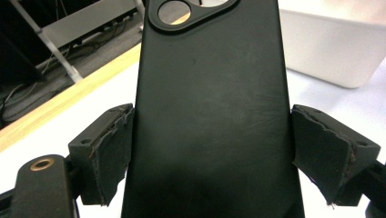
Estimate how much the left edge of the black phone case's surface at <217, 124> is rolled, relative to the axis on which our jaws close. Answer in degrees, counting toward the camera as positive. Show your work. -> Normal (right, down, forward): x=-0.03, y=-0.27, z=-0.96
Line between the fingertips: x=1.00, y=0.00, z=0.00
Result: -2
